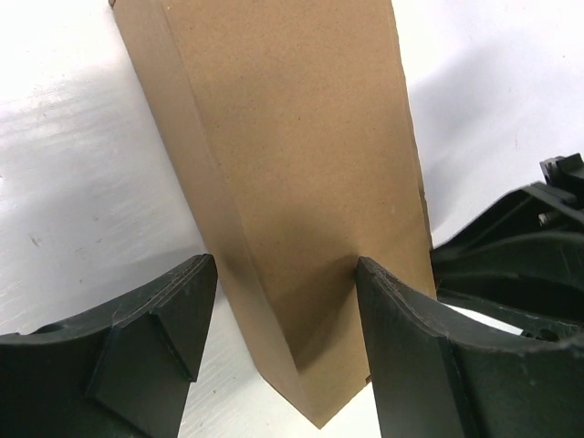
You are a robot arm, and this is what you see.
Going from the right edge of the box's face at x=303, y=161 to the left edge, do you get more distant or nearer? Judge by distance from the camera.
nearer

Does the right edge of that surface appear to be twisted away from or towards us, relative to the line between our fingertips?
away

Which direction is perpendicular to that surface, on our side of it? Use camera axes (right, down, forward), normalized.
[0.55, 0.14, -0.83]

